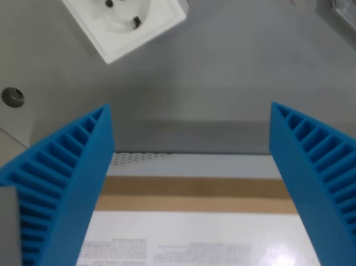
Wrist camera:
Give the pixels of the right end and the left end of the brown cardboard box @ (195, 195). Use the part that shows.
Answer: (295, 197) and (97, 193)
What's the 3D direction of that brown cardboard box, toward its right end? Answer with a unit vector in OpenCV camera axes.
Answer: [1.00, 0.02, -0.02]
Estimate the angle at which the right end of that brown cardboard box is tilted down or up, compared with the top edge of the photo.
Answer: 1 degree down
